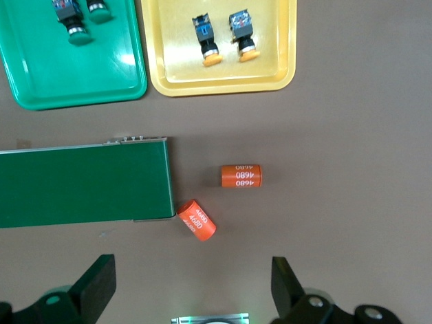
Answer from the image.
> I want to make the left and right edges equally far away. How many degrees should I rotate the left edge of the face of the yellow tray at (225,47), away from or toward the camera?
turn it away from the camera by 3°
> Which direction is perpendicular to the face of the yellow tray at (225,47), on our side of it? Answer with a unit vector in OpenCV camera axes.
[0.02, 0.26, -0.97]
